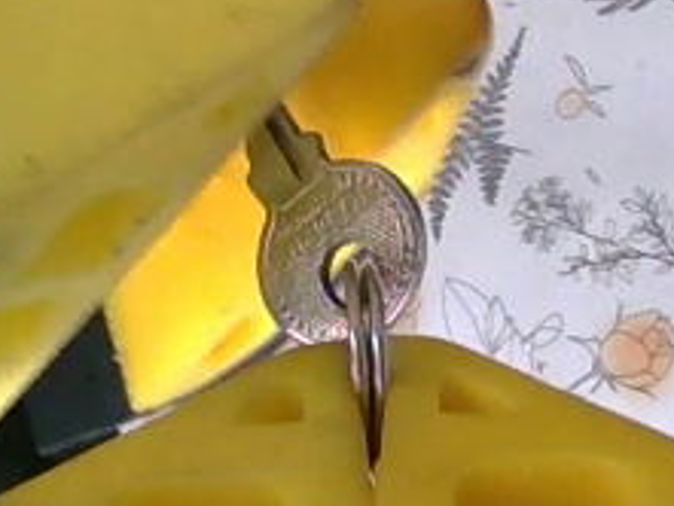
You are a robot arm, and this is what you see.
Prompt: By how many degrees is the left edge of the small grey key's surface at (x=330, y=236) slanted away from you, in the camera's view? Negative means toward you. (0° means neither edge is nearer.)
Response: -1

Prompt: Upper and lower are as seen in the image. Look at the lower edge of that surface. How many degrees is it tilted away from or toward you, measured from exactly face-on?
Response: toward by 5 degrees

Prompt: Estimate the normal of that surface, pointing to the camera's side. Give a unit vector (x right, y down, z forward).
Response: [0.03, -0.07, -1.00]

